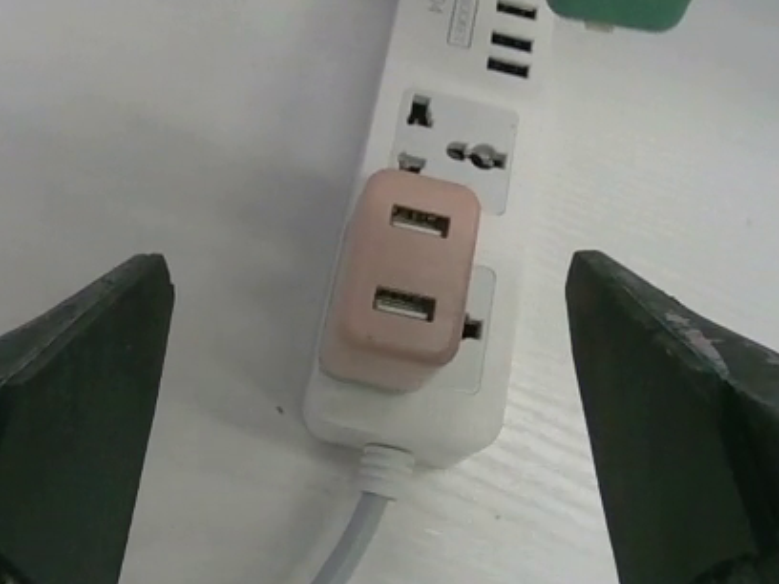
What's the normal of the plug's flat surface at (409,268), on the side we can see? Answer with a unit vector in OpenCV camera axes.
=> (0.14, -0.23, -0.96)
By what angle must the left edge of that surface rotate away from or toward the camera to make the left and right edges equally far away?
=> turn it away from the camera by 9°
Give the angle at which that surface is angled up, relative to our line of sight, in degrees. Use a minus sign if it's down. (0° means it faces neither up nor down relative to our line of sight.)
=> 15
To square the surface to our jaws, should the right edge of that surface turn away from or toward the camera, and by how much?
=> turn it toward the camera by 7°
